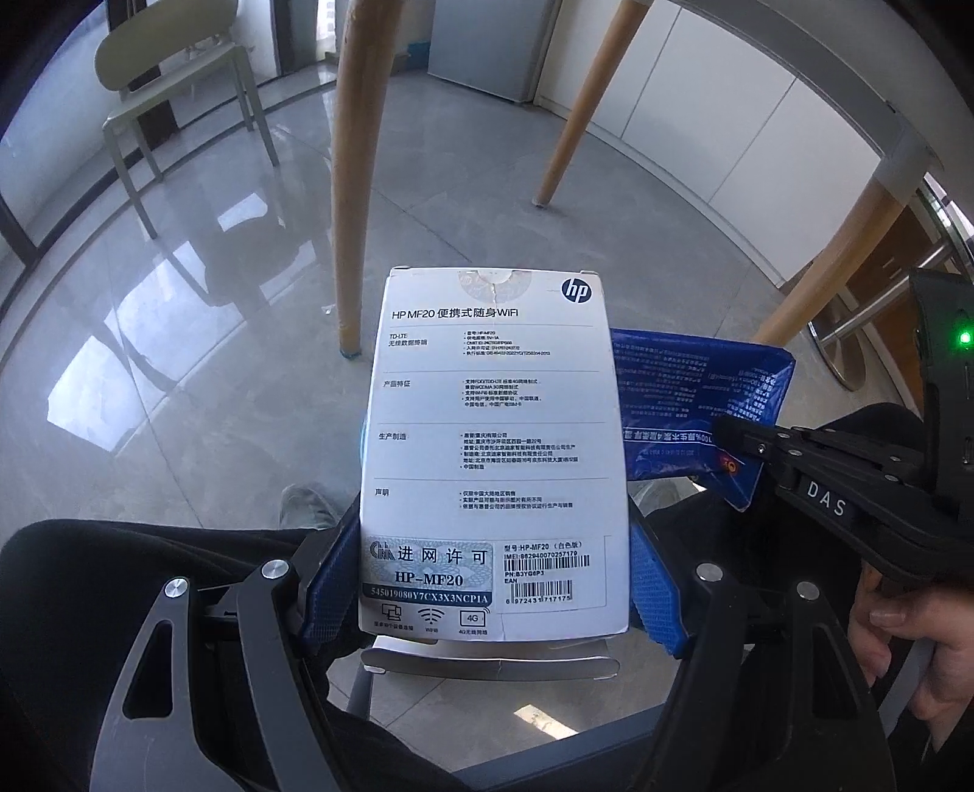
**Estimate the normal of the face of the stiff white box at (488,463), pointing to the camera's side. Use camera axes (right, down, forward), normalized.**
x=-0.01, y=-0.29, z=-0.96

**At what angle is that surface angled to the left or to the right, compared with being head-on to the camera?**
0°

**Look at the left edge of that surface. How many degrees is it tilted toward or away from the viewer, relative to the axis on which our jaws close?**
0°

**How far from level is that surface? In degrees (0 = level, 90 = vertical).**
9°

